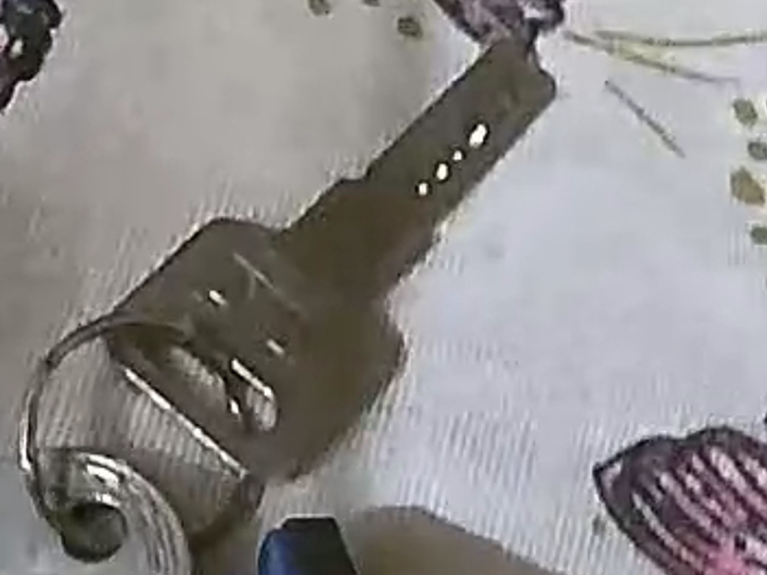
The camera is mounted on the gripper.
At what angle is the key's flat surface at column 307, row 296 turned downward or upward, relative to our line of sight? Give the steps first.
Normal (right, down, forward): x=0.22, y=-0.38, z=-0.90
Result: 23 degrees up.
